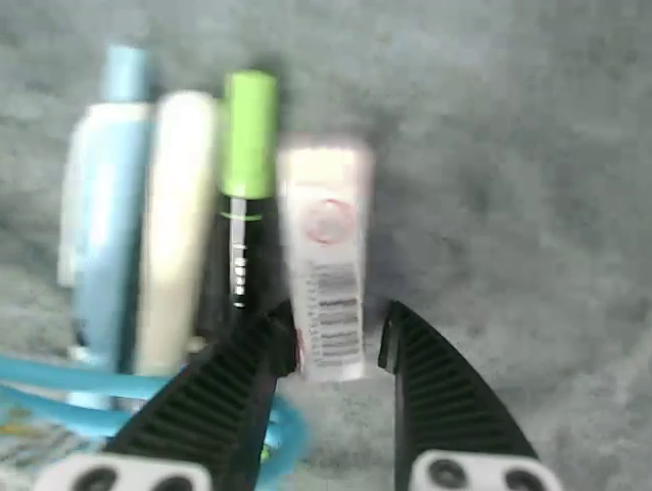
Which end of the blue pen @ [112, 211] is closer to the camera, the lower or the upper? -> the upper end
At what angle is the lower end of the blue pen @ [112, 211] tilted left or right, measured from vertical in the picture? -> left by 6°
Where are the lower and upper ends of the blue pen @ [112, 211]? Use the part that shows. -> [94, 372] and [131, 48]
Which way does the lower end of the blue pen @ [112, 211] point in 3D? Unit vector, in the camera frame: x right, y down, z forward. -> (-0.28, 0.88, 0.38)
